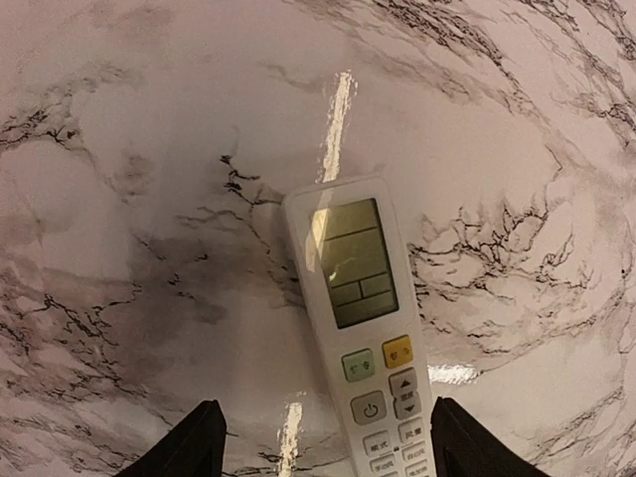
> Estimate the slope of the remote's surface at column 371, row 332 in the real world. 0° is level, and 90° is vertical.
5 degrees
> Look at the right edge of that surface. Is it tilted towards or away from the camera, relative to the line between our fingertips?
Away
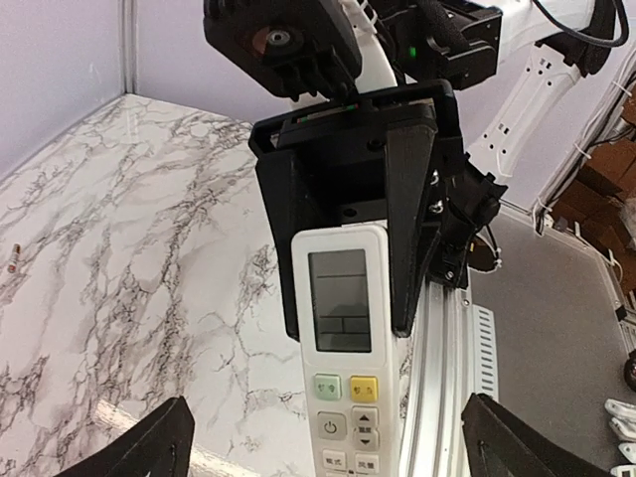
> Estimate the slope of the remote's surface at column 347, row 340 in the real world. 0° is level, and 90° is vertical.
54 degrees
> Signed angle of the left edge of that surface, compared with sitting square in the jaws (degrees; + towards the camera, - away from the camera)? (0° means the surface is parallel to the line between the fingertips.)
-19
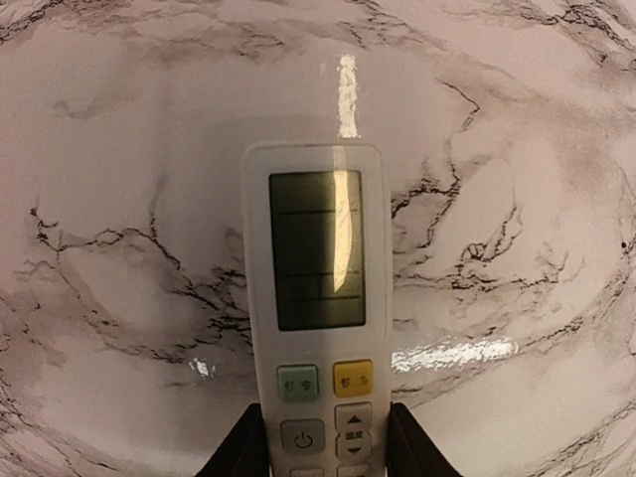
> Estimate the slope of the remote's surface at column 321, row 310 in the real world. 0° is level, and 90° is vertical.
3 degrees
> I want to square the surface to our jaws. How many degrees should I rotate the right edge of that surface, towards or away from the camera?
Turn it towards the camera by 5 degrees
